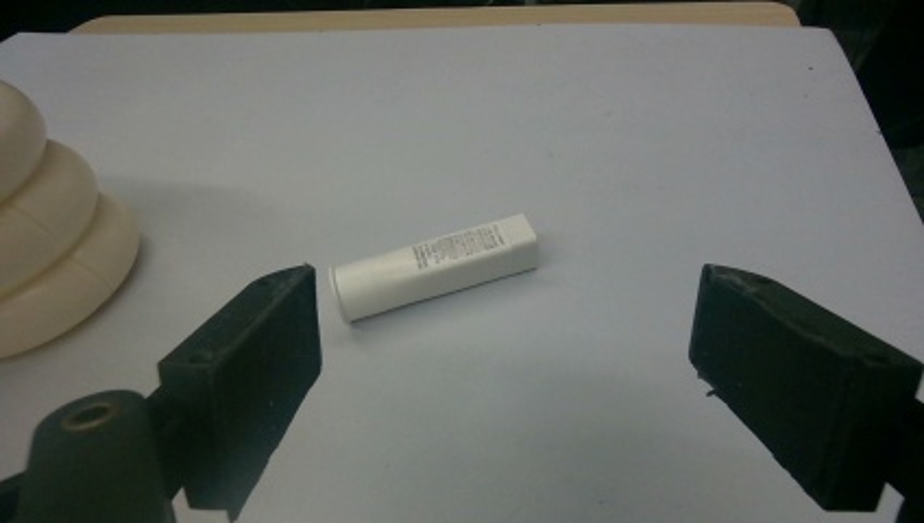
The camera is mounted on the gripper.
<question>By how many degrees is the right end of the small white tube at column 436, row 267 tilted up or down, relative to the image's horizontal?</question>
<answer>up by 16°</answer>
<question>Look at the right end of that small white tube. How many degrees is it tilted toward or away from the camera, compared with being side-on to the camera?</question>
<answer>away from the camera by 5°</answer>
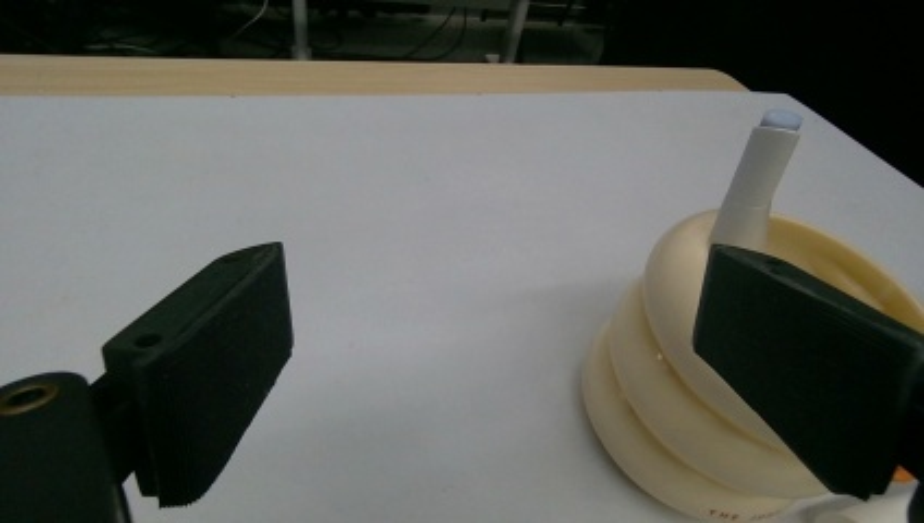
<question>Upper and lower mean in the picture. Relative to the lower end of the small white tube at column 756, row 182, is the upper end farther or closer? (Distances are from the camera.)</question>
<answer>closer</answer>
